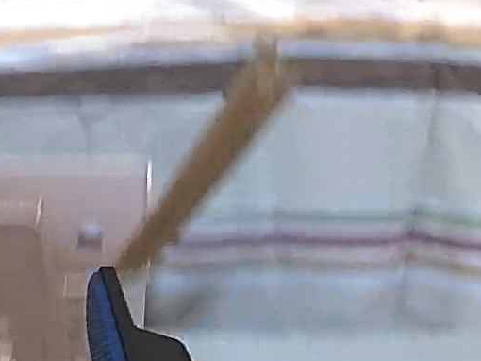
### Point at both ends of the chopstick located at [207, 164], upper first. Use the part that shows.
[285, 52] and [123, 273]

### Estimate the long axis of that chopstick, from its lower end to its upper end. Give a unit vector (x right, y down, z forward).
[0.51, -0.60, -0.61]

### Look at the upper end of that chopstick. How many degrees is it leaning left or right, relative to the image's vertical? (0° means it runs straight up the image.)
36 degrees right.

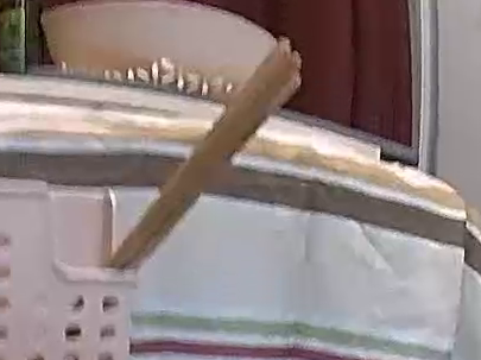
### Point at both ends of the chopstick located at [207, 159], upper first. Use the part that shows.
[298, 50] and [116, 272]

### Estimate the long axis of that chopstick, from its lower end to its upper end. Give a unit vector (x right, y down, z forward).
[0.64, -0.77, -0.06]

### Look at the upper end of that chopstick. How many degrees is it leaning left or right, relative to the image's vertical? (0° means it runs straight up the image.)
39 degrees right.

